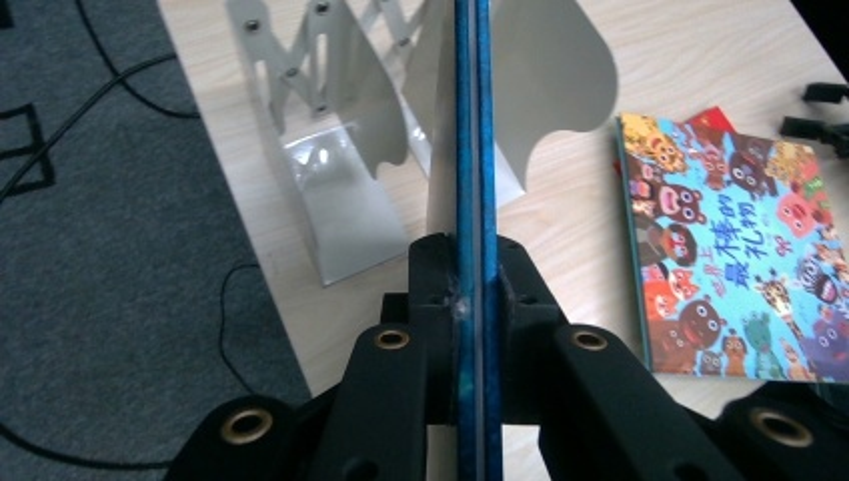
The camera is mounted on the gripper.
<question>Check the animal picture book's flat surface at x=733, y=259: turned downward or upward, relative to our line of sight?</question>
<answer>up</answer>
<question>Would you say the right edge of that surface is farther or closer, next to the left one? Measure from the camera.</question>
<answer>farther</answer>
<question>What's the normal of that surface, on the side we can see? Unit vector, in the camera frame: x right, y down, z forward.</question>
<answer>x=0.22, y=-0.30, z=-0.93</answer>
